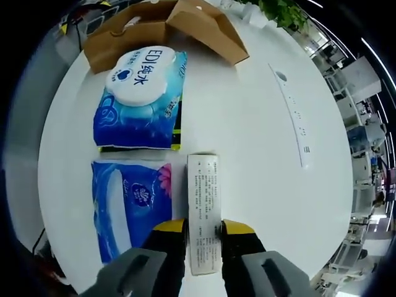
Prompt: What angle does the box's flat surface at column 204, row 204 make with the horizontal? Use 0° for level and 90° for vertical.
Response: 9 degrees.

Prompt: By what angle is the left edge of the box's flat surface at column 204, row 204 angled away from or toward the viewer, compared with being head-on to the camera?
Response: 5 degrees toward the viewer.

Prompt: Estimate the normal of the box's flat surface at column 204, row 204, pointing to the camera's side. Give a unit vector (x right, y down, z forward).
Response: x=0.03, y=-0.32, z=-0.95

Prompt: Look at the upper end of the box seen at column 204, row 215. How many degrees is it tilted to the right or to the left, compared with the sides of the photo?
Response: 0 degrees.

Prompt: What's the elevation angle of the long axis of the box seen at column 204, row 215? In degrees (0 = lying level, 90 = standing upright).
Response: 4 degrees.

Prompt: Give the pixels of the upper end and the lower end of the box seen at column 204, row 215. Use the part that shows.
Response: column 204, row 154 and column 204, row 275

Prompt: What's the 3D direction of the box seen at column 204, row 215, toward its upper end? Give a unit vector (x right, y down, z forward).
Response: x=0.01, y=-0.95, z=0.32

